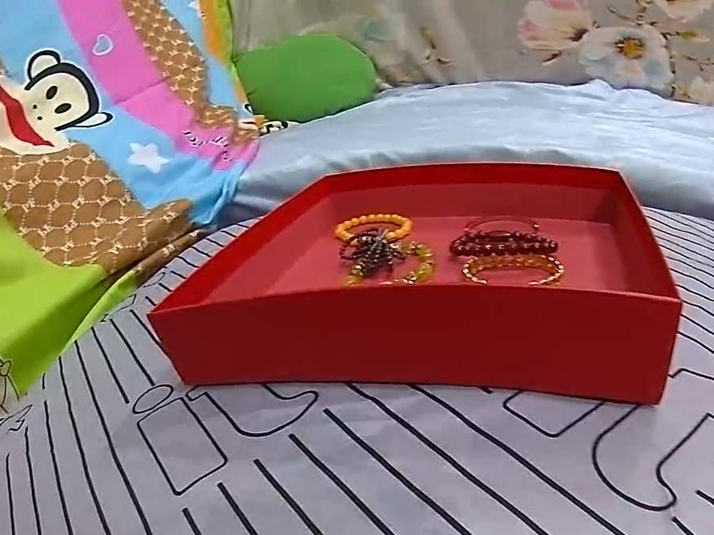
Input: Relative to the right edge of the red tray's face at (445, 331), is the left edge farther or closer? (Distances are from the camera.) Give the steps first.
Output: Normal (right, down, forward): (-0.31, 0.46, -0.83)
Result: Farther.
